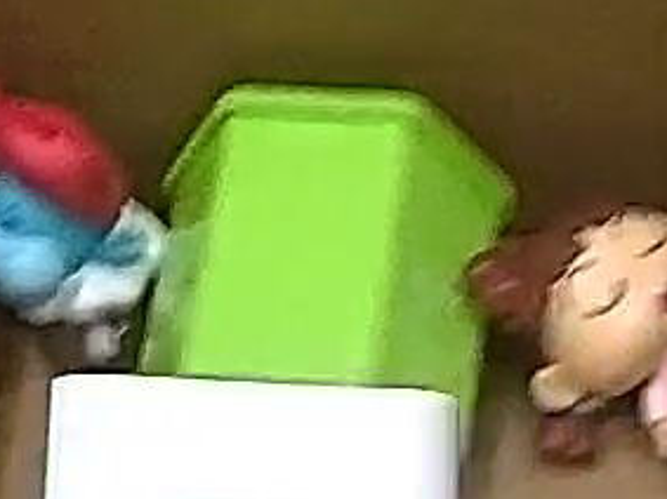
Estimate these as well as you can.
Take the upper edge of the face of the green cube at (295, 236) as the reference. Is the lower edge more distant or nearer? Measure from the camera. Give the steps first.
Normal (right, down, forward): (-0.14, -0.49, -0.86)
Result: Nearer.
